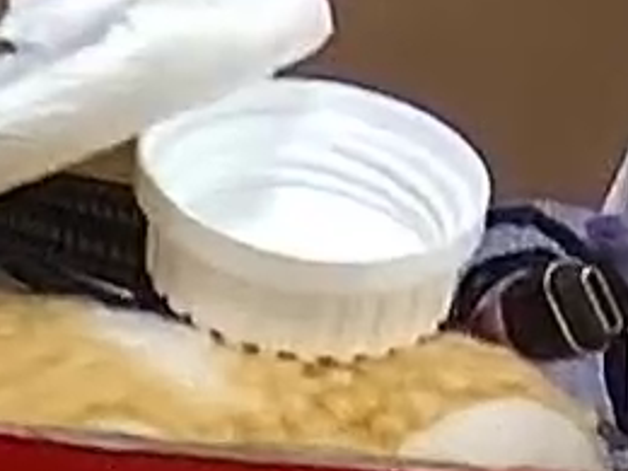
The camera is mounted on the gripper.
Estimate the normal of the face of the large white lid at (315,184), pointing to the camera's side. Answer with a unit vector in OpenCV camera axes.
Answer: x=0.16, y=-0.68, z=-0.71
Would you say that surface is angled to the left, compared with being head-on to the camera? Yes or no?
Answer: No.
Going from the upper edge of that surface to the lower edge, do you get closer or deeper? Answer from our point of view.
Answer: Closer.
